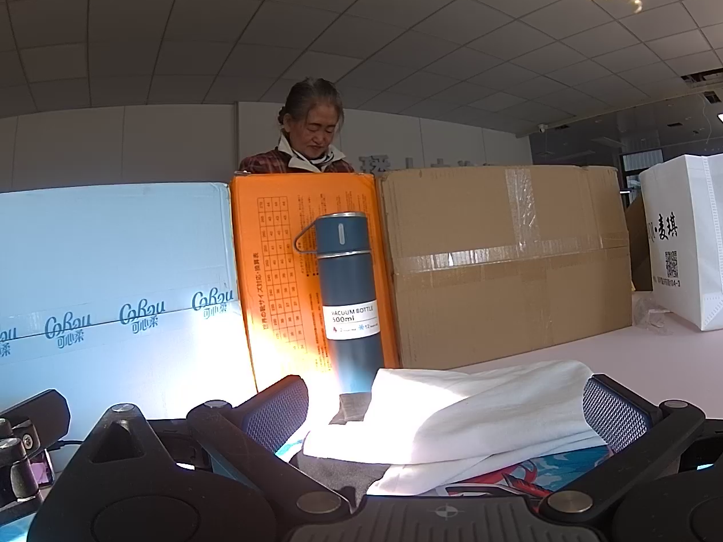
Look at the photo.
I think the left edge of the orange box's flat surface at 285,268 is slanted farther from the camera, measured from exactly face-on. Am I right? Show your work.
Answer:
Normal (right, down, forward): (0.44, -0.06, -0.90)
Result: No
